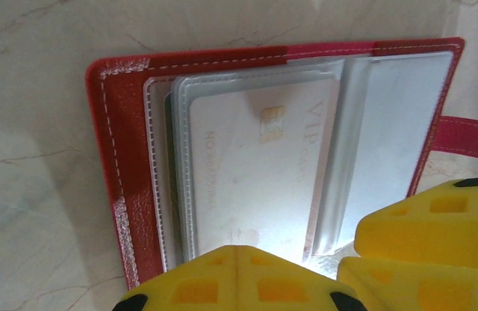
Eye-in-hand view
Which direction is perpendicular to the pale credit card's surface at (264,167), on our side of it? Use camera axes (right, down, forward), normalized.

[0.52, 0.38, -0.77]

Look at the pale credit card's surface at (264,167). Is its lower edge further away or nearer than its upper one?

Further away

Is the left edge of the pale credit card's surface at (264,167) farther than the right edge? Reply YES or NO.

NO

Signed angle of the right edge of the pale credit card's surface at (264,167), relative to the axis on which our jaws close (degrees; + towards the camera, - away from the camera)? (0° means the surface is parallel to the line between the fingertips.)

-30

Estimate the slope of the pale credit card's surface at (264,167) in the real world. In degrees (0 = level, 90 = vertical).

2 degrees

